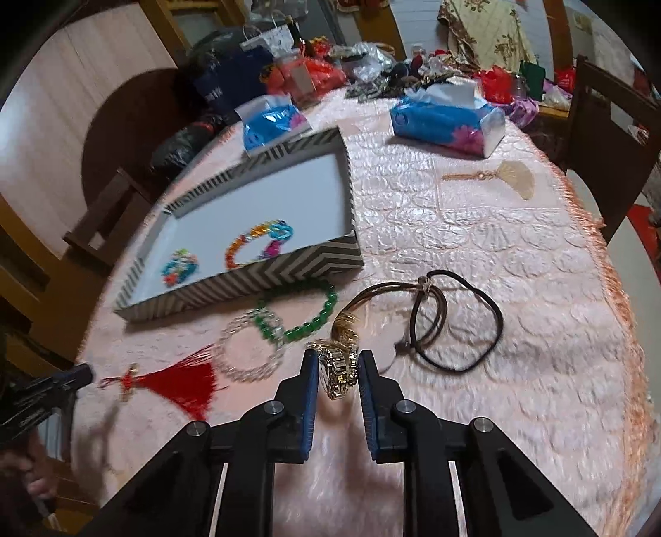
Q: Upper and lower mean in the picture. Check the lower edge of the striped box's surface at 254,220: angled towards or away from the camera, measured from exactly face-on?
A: towards
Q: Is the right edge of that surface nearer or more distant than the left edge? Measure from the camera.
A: nearer
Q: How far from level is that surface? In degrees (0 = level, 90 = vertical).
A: 0°
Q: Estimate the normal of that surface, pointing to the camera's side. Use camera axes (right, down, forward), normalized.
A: [-0.32, -0.59, -0.74]
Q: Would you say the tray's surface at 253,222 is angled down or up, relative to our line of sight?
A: up
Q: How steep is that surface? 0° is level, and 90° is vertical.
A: 0°
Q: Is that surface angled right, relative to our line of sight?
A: no
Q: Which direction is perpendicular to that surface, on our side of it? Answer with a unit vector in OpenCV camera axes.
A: [-0.32, -0.59, -0.74]
